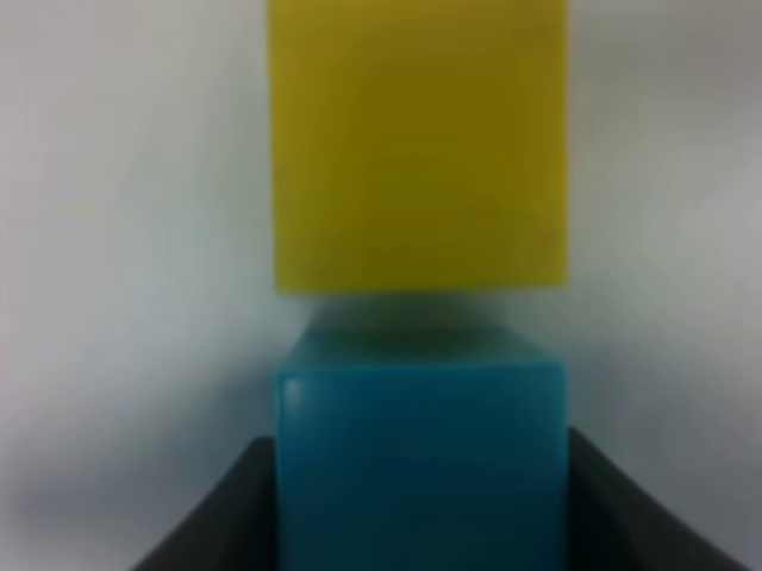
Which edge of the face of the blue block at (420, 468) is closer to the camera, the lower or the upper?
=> upper
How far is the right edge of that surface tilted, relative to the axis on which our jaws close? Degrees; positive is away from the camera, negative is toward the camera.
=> 0
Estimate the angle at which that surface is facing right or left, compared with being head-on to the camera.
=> 5° right
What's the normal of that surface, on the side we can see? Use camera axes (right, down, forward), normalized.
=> (0.04, 0.09, -1.00)
